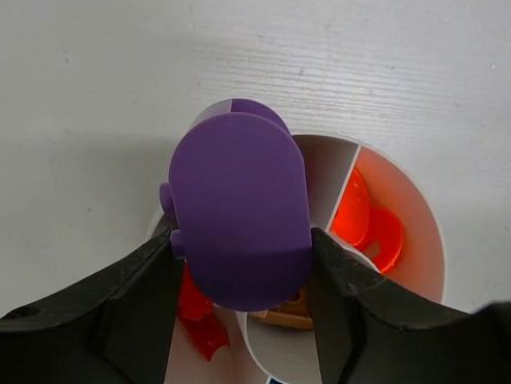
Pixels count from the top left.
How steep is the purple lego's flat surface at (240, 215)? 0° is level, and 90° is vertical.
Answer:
11°.
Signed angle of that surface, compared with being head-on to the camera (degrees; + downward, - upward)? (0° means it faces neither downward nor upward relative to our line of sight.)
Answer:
18
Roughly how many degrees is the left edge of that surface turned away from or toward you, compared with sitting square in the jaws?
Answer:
1° toward me.
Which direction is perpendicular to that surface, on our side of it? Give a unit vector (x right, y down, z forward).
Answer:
[0.01, 0.25, -0.97]
